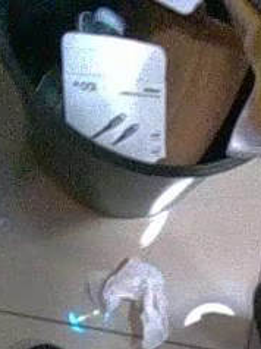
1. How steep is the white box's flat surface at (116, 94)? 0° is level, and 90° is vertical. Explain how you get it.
Normal (right, down, forward): x=0.26, y=-0.12, z=-0.96
Up: x=0.17, y=-0.17, z=-0.97
Result: 6°.
